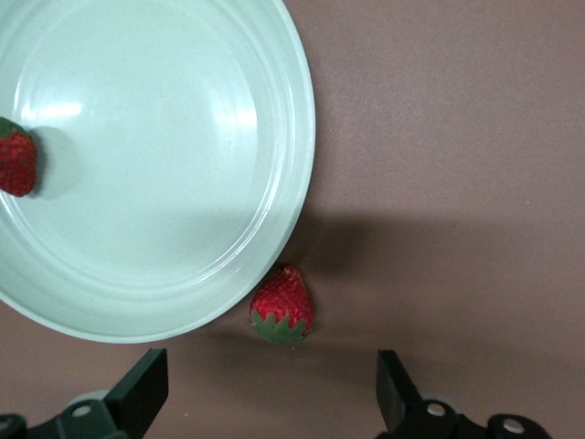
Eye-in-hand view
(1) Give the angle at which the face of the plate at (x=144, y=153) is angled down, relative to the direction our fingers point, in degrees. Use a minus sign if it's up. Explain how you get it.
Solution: Normal (right, down, forward): (-0.15, 0.11, -0.98)
Fingers: (0.01, -0.08, 1.00)
Result: 2
